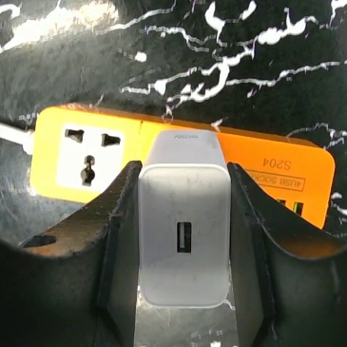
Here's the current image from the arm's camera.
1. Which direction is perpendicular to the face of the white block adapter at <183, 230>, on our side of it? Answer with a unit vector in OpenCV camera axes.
[-0.08, 0.25, -0.96]
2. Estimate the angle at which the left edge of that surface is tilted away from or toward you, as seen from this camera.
3 degrees away
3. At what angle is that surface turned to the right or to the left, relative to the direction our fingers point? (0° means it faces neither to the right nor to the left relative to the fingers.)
2 degrees left
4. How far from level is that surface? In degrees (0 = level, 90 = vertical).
1 degree
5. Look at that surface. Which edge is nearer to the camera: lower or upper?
Upper
